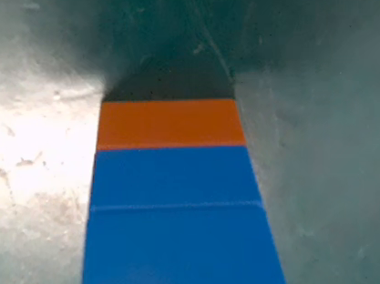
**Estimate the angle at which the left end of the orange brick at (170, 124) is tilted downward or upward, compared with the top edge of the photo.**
2° down.

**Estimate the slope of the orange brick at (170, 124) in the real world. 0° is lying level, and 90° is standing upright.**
1°.

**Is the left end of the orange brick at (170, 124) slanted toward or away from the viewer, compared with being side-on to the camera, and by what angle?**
5° toward.

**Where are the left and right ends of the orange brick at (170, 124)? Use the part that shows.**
(96, 126) and (245, 122)

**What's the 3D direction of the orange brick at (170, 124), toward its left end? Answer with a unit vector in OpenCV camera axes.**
[-0.99, 0.03, -0.11]

